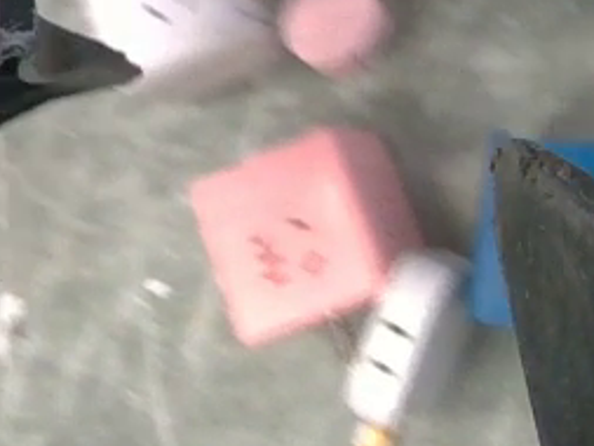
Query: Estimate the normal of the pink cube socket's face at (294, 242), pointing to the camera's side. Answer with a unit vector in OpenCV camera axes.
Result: [-0.38, 0.00, -0.92]
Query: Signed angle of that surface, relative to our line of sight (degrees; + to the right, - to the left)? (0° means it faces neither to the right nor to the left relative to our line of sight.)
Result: -23
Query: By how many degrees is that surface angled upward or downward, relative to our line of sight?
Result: Down by 1°
